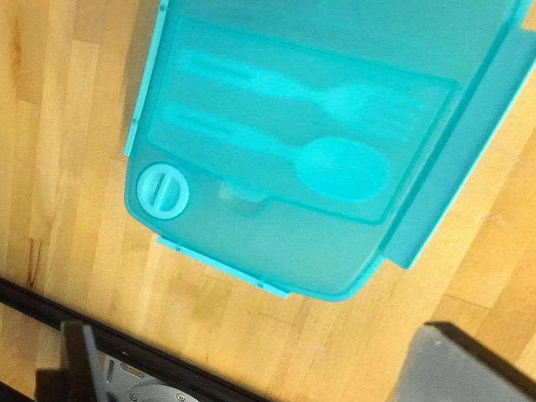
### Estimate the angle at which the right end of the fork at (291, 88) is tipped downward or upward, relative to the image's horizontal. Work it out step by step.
Ends: right (416, 122); left (178, 58)
Result: 15° downward

